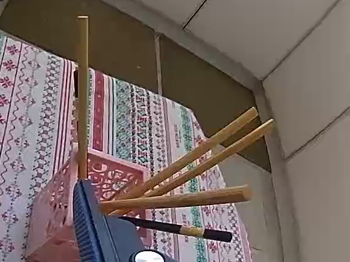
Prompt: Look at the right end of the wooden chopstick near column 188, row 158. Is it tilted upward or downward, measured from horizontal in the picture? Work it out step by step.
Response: Ends: right column 257, row 110; left column 116, row 203
Result: Upward.

